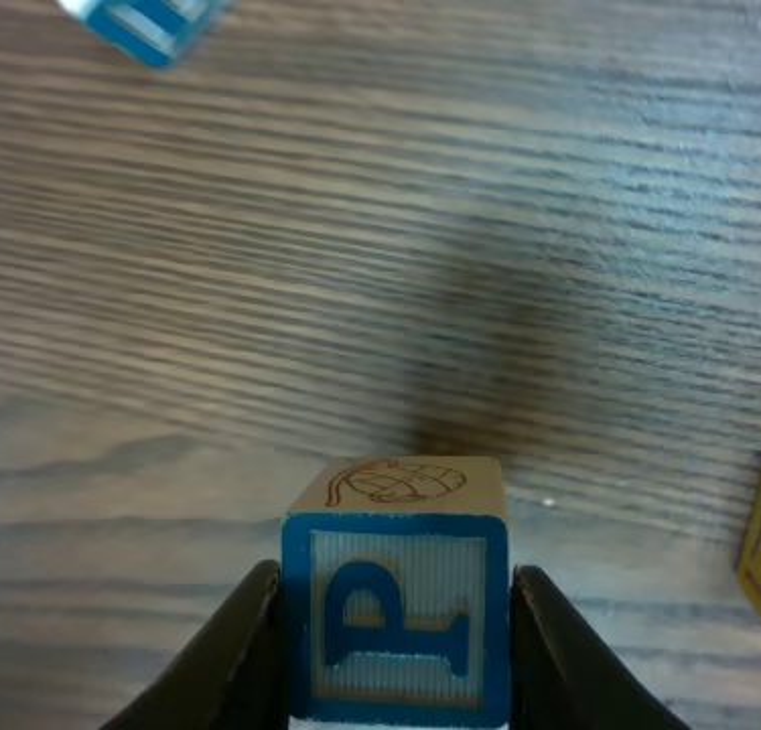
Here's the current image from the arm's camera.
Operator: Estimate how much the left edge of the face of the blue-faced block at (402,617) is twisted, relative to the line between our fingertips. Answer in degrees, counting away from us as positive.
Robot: 5
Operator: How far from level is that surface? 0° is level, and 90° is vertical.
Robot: 11 deg
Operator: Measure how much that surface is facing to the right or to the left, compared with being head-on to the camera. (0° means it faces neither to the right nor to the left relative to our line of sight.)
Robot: Left by 5 deg
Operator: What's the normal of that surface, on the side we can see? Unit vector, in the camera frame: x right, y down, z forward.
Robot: x=-0.11, y=-0.06, z=-0.99
